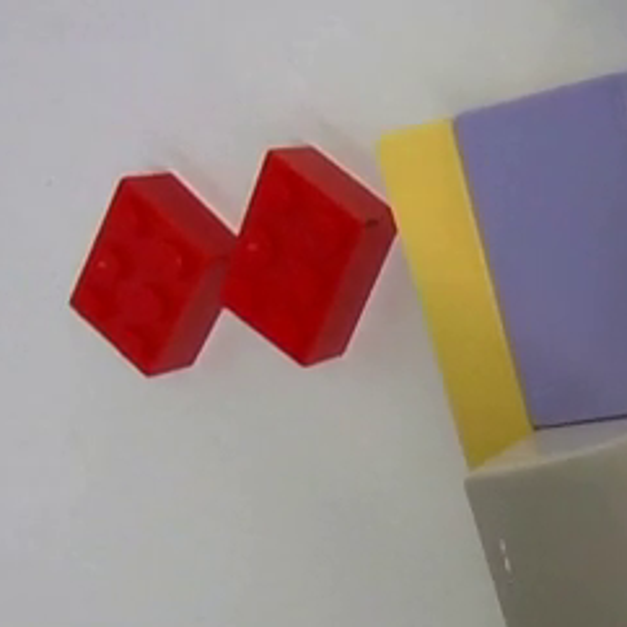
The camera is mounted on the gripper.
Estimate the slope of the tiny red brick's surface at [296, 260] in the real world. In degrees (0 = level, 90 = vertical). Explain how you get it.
Normal (right, down, forward): (-0.57, 0.18, -0.80)
Up: (-0.59, 0.19, -0.78)
Result: 2 degrees
